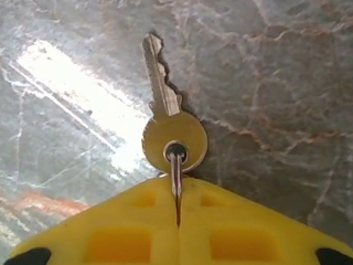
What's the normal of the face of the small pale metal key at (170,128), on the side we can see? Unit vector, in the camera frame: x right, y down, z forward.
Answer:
x=-0.30, y=0.29, z=-0.91
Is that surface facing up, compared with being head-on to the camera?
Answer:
nope
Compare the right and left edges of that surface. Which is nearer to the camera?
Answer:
the right edge
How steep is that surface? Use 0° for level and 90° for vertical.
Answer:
4°
